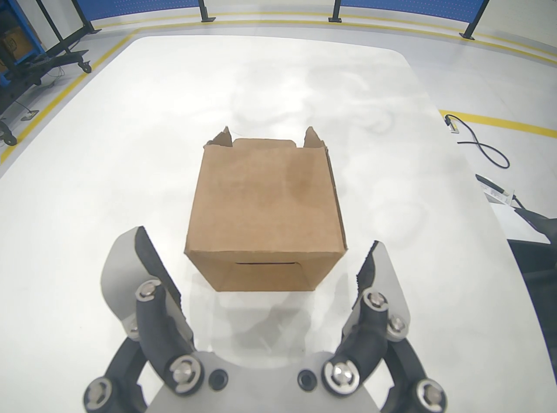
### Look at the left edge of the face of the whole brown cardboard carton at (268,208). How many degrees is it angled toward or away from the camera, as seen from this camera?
1° toward the camera

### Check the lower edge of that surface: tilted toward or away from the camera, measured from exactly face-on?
toward the camera

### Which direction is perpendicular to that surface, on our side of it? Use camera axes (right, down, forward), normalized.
[0.05, -0.60, -0.80]

